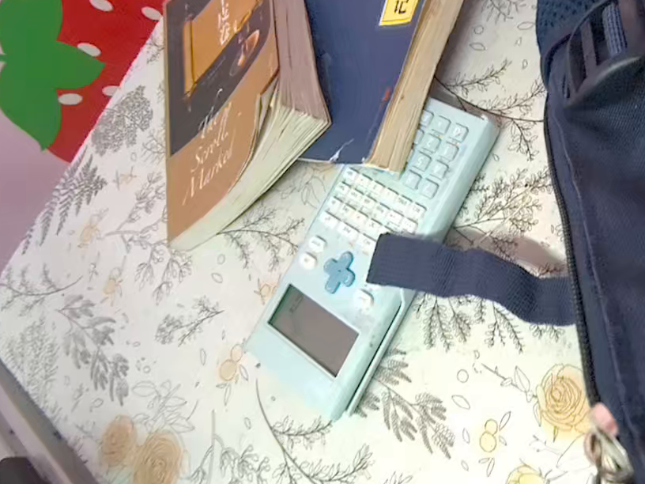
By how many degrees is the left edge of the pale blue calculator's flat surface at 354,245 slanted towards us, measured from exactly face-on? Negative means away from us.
-43

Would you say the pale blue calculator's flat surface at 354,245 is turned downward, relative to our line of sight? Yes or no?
No.

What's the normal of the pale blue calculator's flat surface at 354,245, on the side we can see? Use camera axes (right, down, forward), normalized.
[-0.69, -0.28, -0.67]

